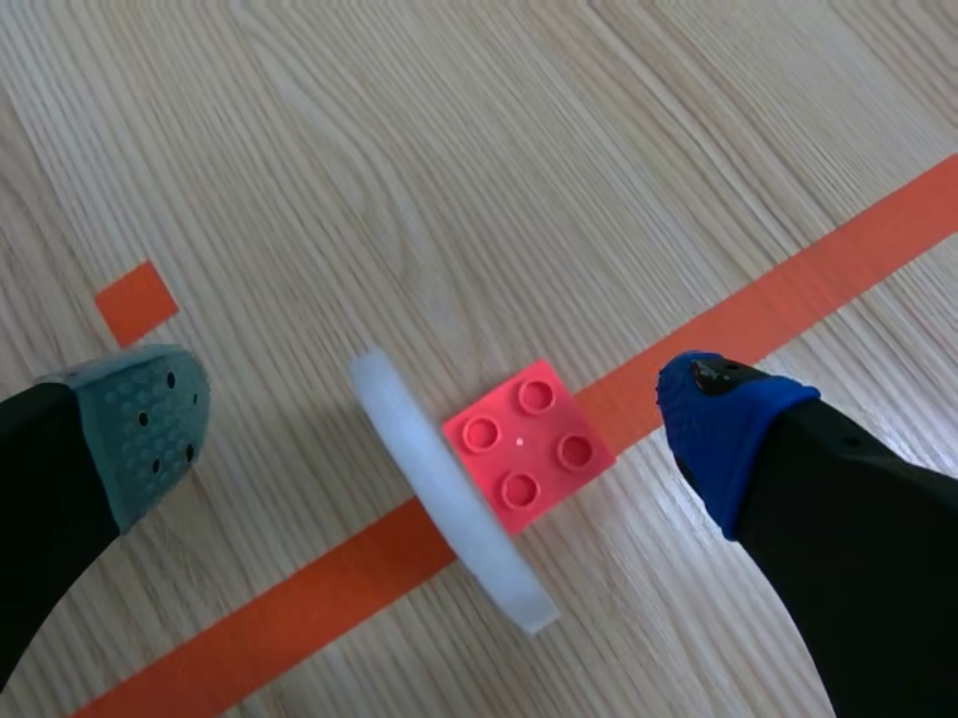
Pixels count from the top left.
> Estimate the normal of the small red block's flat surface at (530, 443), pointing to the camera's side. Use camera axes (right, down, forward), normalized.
x=-0.04, y=-0.22, z=-0.98
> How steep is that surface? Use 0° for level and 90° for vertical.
2 degrees
